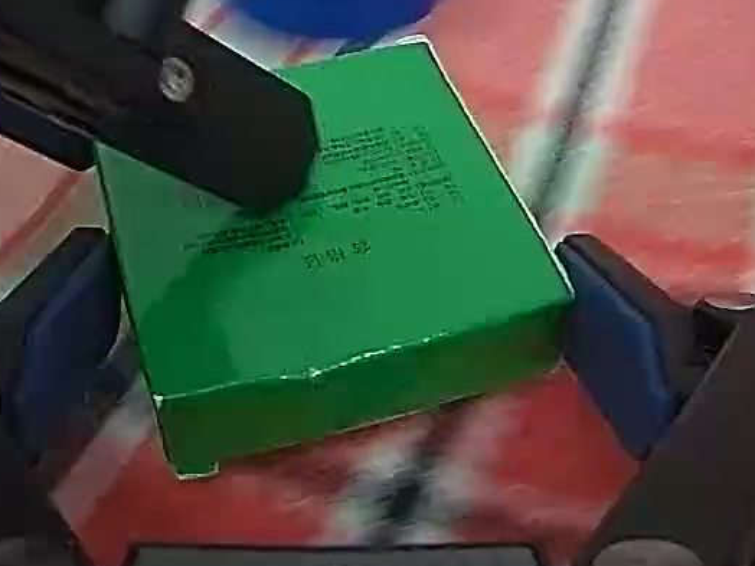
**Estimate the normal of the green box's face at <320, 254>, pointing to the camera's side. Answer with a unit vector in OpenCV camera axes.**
[0.01, -0.59, -0.81]

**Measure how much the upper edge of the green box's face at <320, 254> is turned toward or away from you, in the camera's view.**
38° away from me

